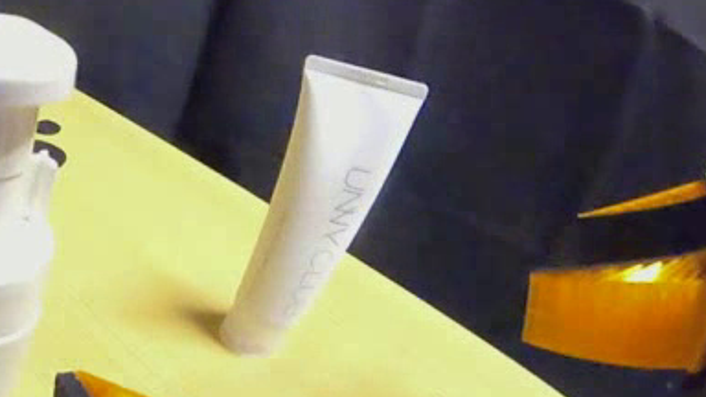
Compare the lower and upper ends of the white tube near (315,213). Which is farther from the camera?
The lower end.

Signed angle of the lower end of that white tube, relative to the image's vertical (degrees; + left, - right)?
23

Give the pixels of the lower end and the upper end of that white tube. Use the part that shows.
(243,355) and (365,64)

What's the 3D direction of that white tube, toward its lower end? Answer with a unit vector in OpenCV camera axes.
(-0.33, 0.85, 0.40)

